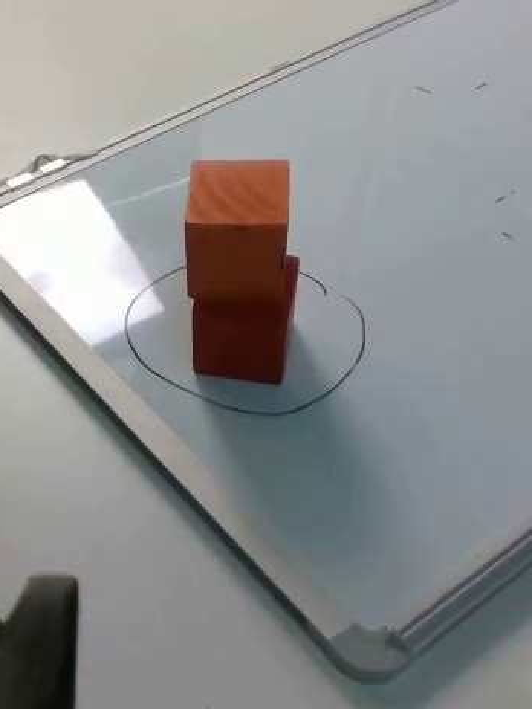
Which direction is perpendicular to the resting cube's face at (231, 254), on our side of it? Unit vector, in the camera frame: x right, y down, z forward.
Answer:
(-0.02, 0.68, -0.74)
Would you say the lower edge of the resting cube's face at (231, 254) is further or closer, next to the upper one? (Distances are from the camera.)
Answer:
Further
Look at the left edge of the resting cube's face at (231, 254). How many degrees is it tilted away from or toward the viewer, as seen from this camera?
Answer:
Away from the viewer by 3°
